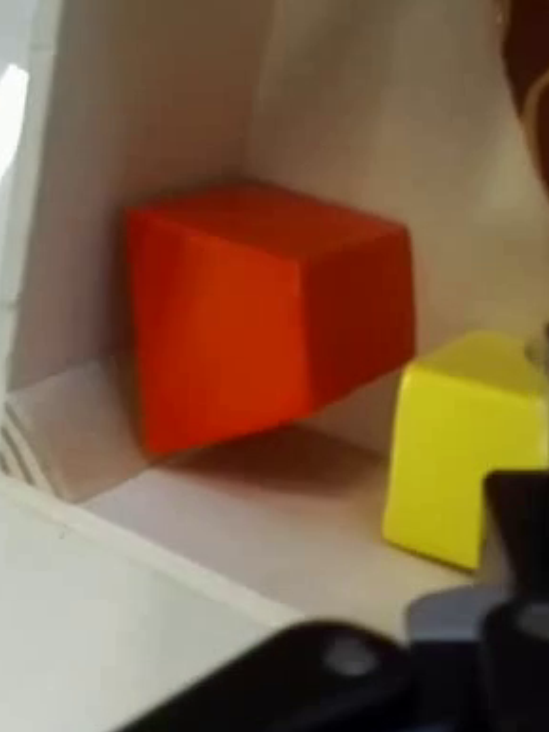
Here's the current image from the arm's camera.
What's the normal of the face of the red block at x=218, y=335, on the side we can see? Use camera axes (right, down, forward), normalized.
(-0.46, 0.23, -0.86)

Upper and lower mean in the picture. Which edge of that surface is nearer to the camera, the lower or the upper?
upper

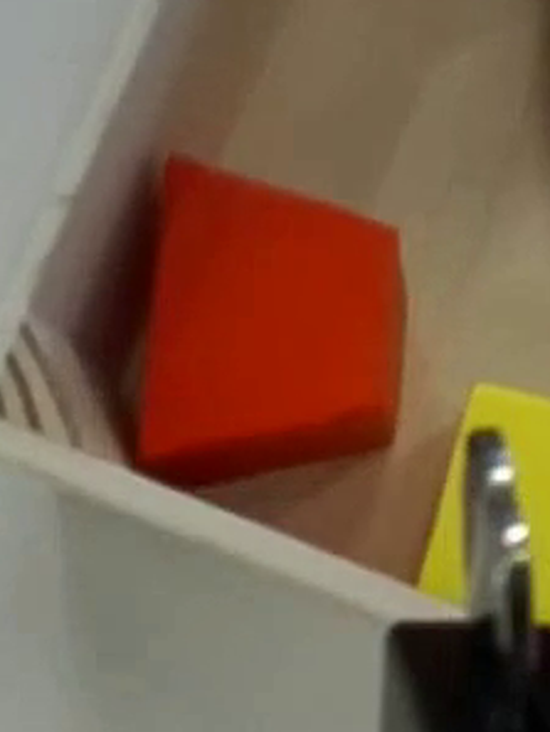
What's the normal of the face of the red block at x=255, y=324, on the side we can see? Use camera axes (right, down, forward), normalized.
(-0.11, -0.18, -0.98)

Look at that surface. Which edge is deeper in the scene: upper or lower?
upper

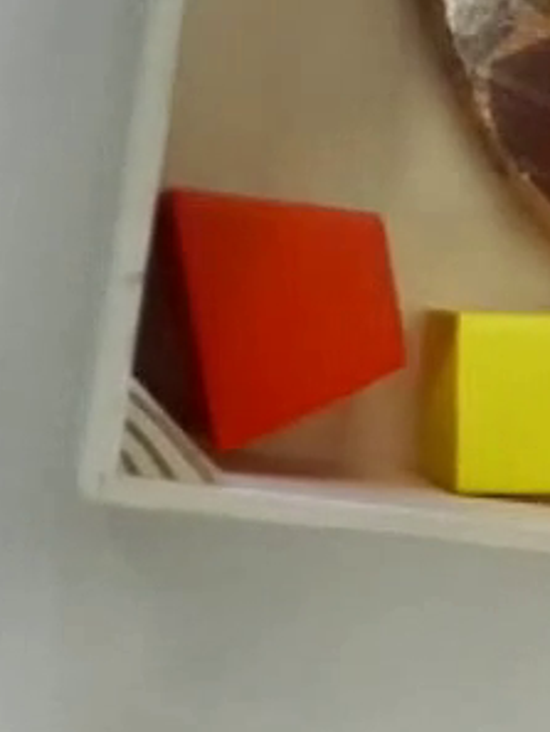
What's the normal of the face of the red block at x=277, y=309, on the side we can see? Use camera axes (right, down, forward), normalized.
(0.15, 0.06, -0.99)

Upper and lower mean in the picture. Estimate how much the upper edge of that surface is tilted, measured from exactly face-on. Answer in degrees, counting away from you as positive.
-2

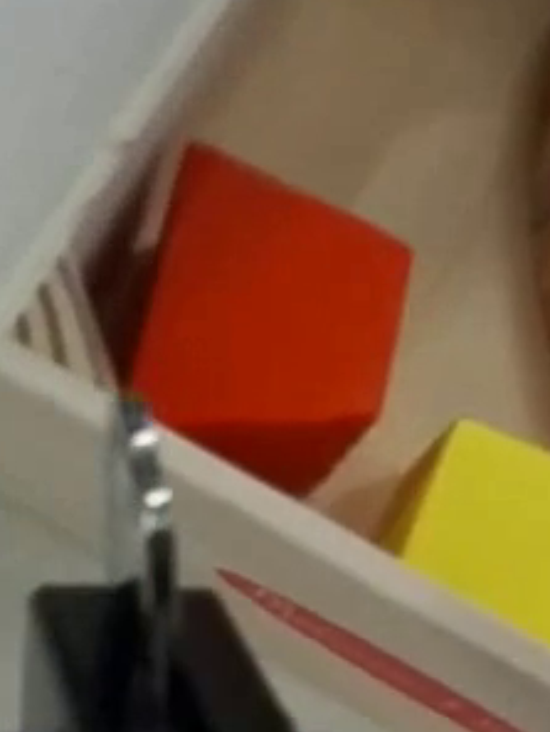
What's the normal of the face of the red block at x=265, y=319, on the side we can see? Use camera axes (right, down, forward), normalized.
(0.16, -0.30, -0.94)

